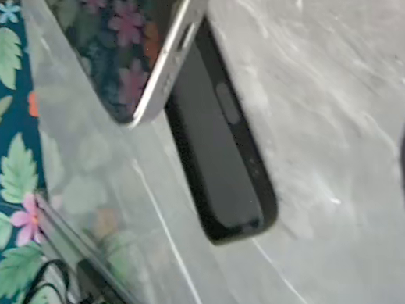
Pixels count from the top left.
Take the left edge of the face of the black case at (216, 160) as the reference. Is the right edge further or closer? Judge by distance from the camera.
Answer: closer
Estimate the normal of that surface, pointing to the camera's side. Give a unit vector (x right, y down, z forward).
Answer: x=-0.85, y=0.32, z=-0.41
